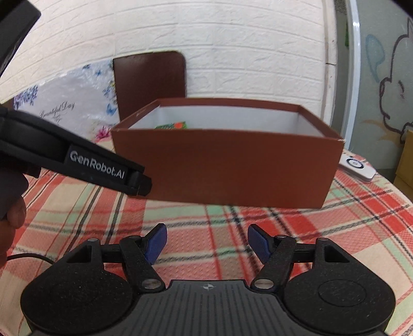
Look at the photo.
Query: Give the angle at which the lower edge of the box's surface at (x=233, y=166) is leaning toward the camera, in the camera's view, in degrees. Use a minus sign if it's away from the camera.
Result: -34
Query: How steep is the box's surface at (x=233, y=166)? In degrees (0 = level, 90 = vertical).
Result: 83°.
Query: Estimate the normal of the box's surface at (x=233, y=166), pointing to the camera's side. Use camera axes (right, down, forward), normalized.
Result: (-0.12, 0.56, -0.82)
